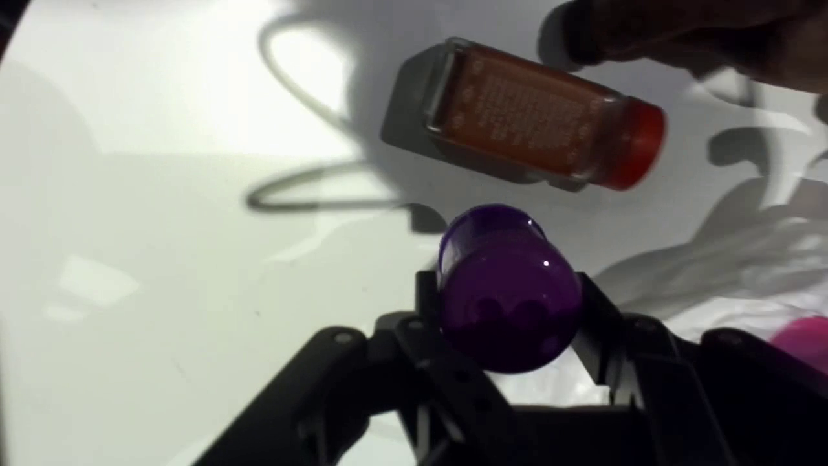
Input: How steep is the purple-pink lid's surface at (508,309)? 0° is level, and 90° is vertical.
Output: 7°
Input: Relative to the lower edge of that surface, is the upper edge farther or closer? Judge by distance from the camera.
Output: closer
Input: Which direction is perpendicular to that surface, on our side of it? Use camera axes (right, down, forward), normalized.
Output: [-0.05, 0.27, -0.96]
